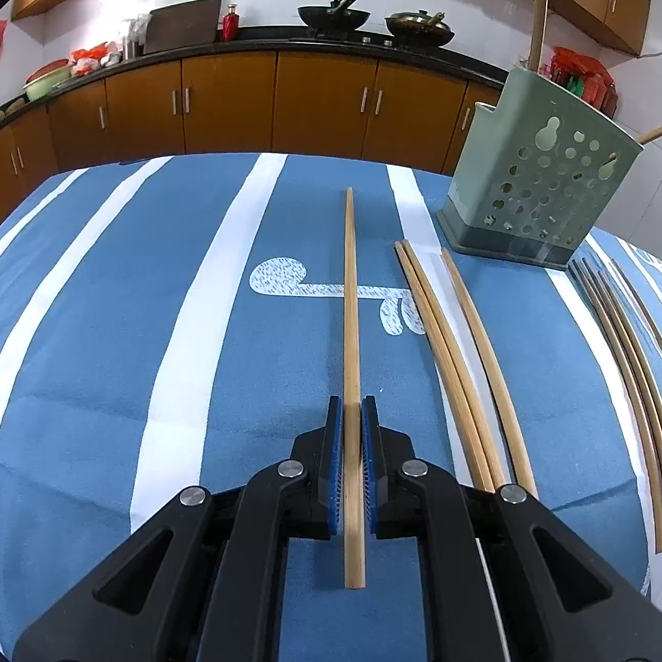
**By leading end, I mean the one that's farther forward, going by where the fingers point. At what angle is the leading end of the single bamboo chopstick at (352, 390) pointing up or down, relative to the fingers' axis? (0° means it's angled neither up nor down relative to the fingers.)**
up by 35°

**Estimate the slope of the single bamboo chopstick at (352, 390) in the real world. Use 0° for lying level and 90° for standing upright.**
1°

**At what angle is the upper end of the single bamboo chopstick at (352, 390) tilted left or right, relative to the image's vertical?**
left by 1°

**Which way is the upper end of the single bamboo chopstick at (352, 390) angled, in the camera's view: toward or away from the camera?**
away

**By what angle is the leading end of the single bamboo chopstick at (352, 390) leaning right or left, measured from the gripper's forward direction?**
left by 1°

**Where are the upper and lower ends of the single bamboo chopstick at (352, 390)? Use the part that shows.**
(349, 187) and (354, 589)

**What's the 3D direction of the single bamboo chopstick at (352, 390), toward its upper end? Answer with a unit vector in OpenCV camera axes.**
x=0.03, y=-0.78, z=0.63

